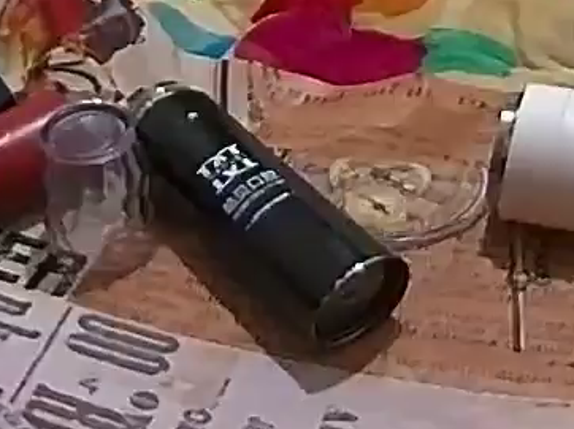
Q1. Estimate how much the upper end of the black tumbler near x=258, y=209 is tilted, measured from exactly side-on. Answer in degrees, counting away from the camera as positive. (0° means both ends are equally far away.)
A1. 35

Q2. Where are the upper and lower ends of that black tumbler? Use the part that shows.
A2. x=146, y=87 and x=375, y=326

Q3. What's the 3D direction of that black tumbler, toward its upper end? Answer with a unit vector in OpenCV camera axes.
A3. (-0.58, -0.61, 0.54)

